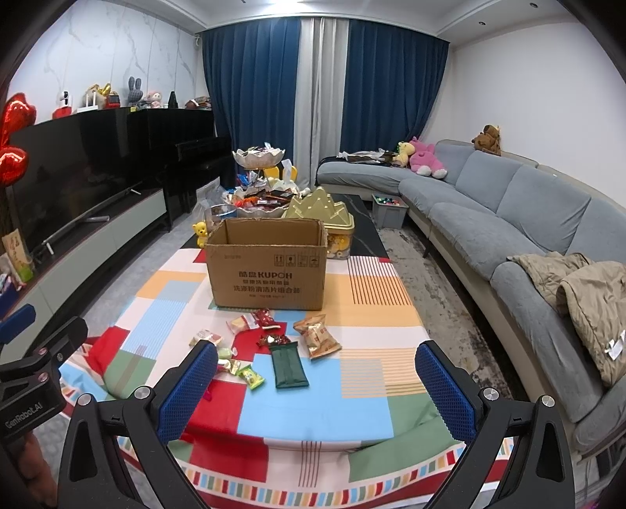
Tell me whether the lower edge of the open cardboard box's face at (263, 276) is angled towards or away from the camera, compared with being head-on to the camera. Away from the camera
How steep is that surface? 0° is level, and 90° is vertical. 89 deg
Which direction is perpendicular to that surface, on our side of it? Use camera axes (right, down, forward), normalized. x=0.01, y=0.50, z=-0.86
